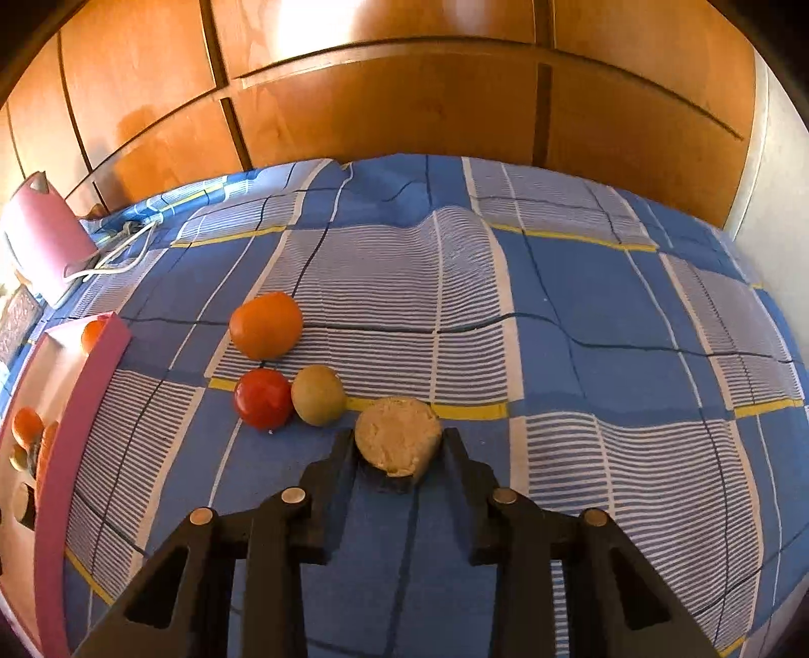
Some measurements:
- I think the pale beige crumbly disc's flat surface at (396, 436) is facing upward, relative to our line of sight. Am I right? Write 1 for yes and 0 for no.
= 1
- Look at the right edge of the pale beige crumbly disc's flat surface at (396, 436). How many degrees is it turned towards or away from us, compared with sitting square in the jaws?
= Towards by 1 degree
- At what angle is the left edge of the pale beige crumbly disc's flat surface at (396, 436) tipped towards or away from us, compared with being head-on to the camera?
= Away by 1 degree
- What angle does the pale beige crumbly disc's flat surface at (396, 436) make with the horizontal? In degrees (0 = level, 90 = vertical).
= 6 degrees
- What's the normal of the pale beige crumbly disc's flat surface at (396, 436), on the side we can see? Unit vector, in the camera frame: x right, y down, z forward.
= [0.00, -0.71, -0.70]
